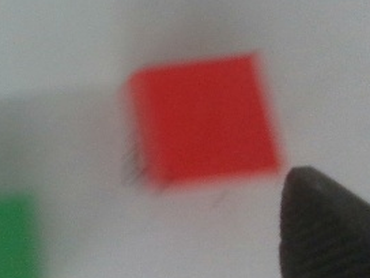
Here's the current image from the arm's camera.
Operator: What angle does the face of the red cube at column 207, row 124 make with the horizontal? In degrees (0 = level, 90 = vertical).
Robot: 8°.
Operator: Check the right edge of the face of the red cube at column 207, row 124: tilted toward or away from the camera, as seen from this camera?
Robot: Away from the camera.
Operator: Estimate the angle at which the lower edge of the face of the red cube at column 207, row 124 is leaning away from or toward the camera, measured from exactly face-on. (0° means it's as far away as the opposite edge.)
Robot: 9° toward the camera.
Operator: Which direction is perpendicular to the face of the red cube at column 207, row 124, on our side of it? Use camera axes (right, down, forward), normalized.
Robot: (0.12, -0.13, -0.98)
